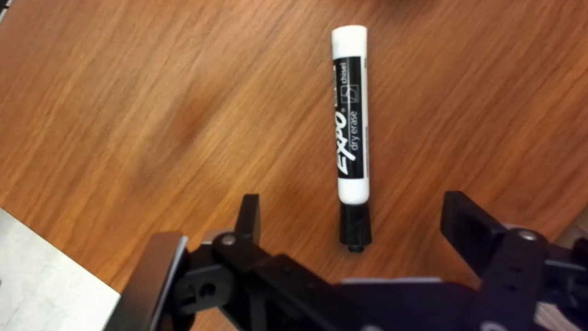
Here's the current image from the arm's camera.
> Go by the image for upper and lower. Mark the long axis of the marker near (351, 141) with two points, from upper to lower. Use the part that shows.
(348, 25) and (354, 252)
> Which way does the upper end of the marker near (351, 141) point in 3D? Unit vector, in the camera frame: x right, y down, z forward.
[-0.06, -0.98, -0.19]
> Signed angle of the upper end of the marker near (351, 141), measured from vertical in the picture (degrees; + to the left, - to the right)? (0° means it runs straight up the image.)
2
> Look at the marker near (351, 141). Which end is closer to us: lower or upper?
the upper end
